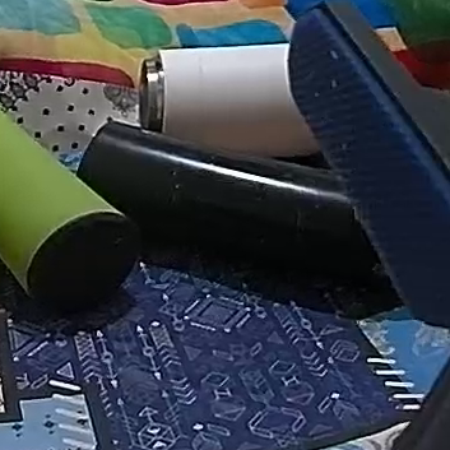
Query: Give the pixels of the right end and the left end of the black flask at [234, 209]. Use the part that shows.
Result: [388, 253] and [83, 155]
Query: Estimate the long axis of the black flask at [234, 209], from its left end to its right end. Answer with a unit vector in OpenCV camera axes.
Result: x=0.91, y=0.35, z=-0.22
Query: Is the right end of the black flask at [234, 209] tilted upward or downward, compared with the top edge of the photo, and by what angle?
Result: 18 degrees down.
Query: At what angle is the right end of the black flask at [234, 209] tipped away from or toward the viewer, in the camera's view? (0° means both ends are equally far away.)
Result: 13 degrees toward.
